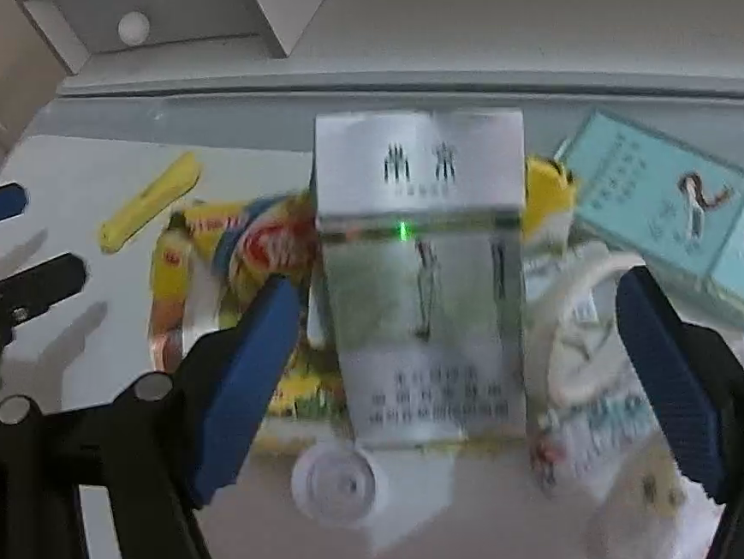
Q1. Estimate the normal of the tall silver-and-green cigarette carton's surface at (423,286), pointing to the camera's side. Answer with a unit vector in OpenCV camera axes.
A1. [-0.02, 0.38, -0.93]

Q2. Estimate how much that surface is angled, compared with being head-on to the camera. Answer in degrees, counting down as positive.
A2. 23

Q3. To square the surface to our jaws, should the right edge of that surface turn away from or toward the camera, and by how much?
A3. Turn it 8 deg toward the camera.

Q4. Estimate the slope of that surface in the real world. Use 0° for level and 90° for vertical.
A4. 51 deg.

